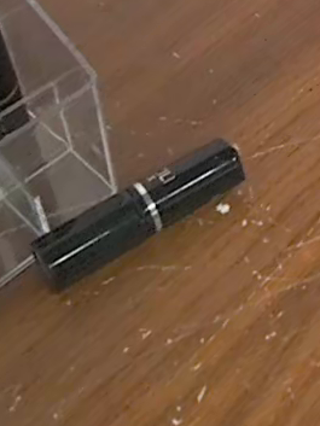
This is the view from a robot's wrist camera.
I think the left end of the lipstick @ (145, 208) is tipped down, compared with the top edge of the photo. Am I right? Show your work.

Ends: left (41, 270); right (238, 152)
Result: yes

